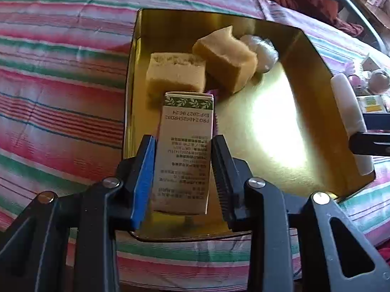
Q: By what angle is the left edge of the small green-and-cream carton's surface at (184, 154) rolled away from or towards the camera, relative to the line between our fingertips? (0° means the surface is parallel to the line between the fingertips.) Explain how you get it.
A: Normal (right, down, forward): (0.02, -0.24, -0.97)
Line between the fingertips: (1.00, -0.01, 0.07)
Result: 2° away
